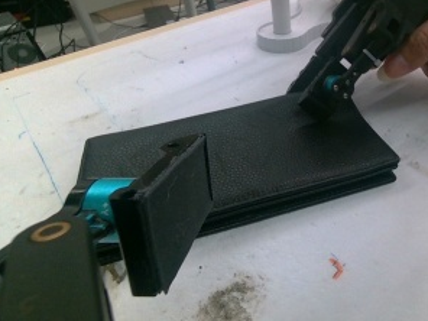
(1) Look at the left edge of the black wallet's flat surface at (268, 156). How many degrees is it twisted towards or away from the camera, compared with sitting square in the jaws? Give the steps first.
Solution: Normal (right, down, forward): (-0.19, -0.71, -0.68)
Line between the fingertips: (0.96, 0.01, -0.27)
Result: 0 degrees.
